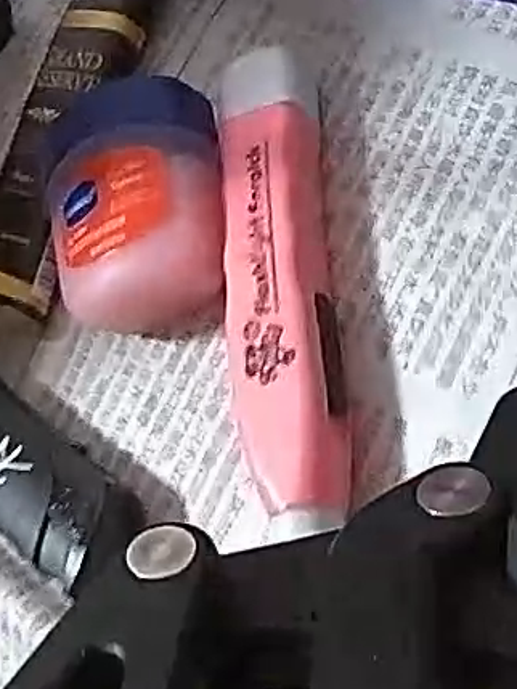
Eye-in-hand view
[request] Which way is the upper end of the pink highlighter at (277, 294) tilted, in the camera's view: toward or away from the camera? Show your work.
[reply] Ends: upper (263, 48); lower (314, 536)
Axis, lower to upper (right, down, forward): [-0.08, -0.94, 0.34]
Result: Away from the camera.
